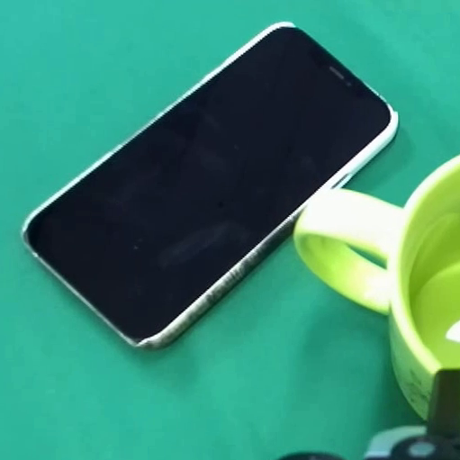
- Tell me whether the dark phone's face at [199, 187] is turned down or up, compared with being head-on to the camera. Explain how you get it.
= Normal (right, down, forward): x=-0.21, y=-0.39, z=-0.90
Result: Up
